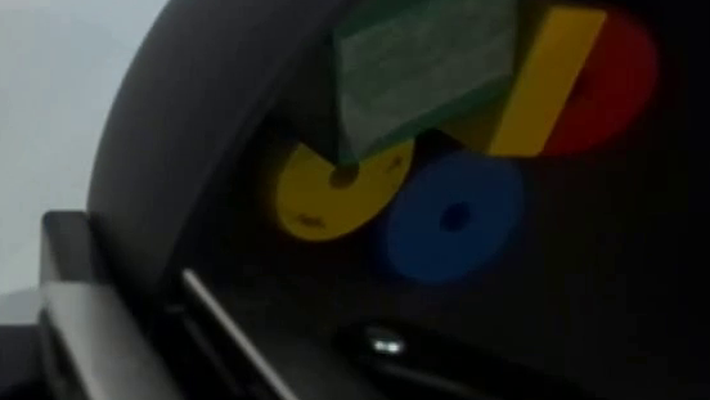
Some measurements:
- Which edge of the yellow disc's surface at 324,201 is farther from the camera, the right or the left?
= Right
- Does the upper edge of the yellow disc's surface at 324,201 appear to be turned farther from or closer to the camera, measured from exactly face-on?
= Closer
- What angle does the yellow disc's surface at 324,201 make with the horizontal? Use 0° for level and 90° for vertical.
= 9°
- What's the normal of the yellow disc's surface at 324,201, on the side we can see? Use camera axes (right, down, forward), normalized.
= [0.54, 0.58, -0.61]
